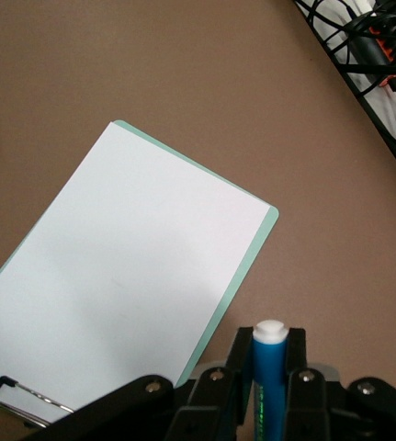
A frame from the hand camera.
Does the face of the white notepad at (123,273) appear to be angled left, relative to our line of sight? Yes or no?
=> yes
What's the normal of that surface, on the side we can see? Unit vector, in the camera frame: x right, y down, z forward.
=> [-0.07, -0.20, -0.98]
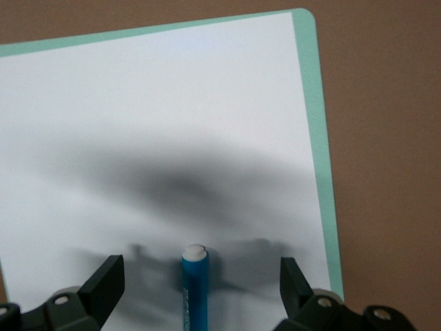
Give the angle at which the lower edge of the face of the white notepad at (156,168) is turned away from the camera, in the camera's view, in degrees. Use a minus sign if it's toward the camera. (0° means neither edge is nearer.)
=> 5
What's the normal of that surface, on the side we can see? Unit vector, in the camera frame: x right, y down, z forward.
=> [0.03, 0.07, -1.00]
